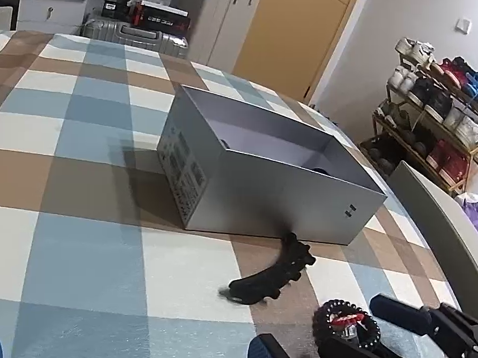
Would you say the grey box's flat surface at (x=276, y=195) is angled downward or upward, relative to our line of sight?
down
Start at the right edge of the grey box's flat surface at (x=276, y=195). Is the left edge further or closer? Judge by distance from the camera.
closer
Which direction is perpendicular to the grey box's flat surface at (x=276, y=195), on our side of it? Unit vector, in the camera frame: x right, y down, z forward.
[0.37, 0.61, -0.70]
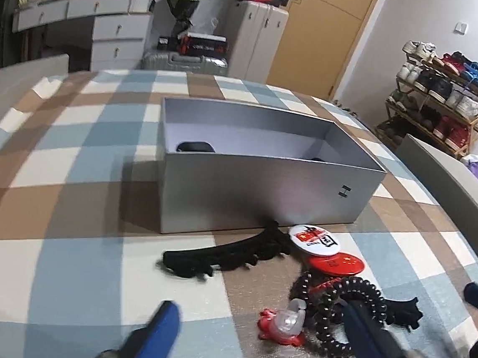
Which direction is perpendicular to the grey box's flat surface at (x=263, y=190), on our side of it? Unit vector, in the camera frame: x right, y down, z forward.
[0.27, 0.59, -0.76]
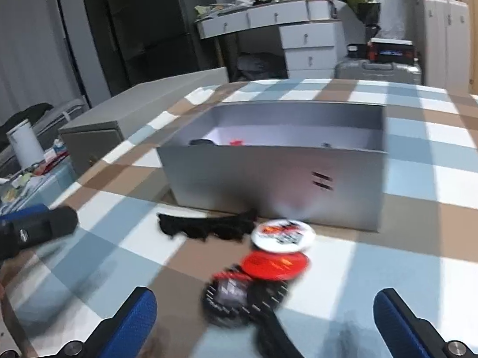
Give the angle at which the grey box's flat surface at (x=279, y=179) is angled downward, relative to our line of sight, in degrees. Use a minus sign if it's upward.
34
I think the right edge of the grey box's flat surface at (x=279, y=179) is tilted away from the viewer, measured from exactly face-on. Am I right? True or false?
false
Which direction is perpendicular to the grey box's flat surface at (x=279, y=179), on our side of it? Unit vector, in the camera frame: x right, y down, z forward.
[-0.45, 0.53, -0.72]
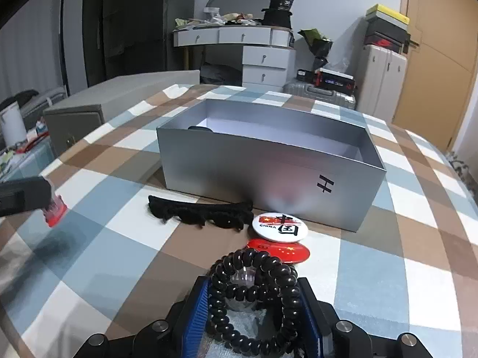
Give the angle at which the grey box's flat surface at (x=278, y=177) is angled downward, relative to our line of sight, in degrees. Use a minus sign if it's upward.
31
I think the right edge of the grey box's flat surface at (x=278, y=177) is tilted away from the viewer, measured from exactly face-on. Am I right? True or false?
false
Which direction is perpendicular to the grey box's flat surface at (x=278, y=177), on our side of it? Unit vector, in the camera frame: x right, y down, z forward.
[-0.31, 0.51, -0.80]
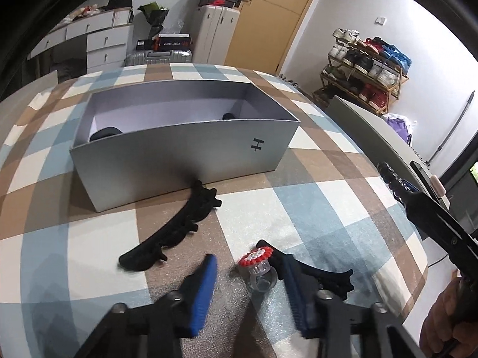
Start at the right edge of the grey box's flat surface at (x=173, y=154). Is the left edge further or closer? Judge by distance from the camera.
closer
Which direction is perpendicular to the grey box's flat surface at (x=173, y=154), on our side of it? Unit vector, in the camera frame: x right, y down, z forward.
[0.46, 0.70, -0.54]
